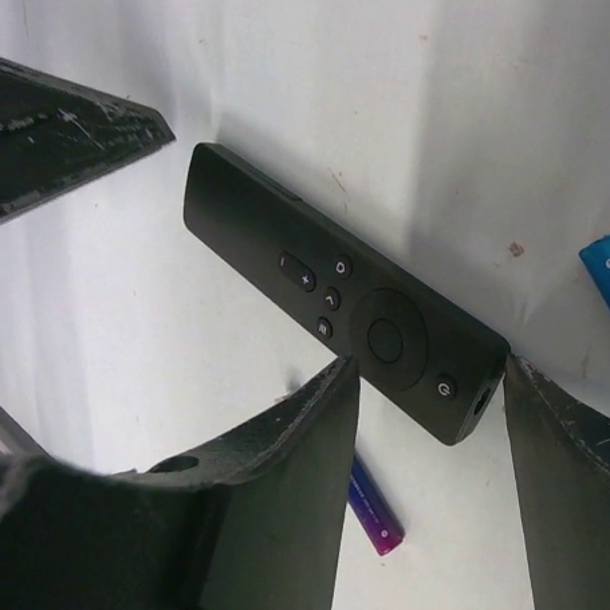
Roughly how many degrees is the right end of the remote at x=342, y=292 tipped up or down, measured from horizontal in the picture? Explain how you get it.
Ends: right x=487, y=409; left x=181, y=163
Result: 39° down
